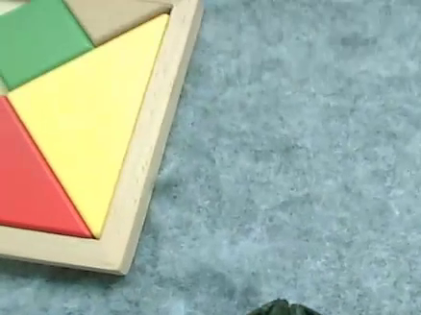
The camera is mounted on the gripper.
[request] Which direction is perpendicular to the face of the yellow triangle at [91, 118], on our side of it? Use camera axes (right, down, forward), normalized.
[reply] x=-0.16, y=-0.44, z=-0.88
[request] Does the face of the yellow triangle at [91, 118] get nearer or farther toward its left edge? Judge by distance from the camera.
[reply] Farther
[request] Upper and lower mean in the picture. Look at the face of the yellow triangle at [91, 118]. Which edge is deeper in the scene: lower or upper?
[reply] The upper edge
